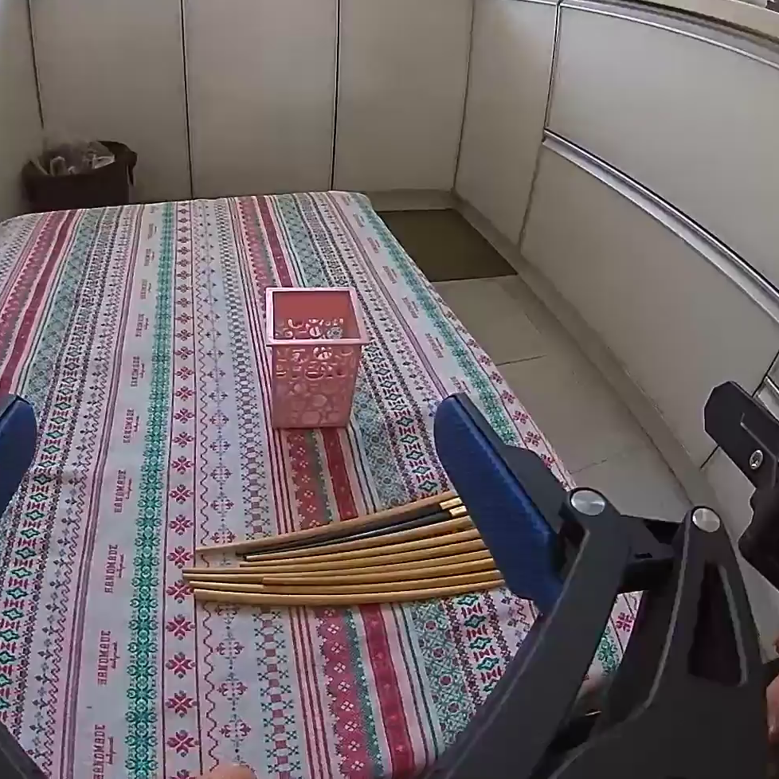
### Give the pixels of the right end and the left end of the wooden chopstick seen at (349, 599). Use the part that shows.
(503, 583) and (194, 594)

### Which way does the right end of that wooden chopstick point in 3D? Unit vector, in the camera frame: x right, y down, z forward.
(0.97, 0.01, 0.23)

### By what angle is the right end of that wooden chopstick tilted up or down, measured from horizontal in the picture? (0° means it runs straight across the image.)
2 degrees up

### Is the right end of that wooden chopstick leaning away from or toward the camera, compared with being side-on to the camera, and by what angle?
10 degrees away

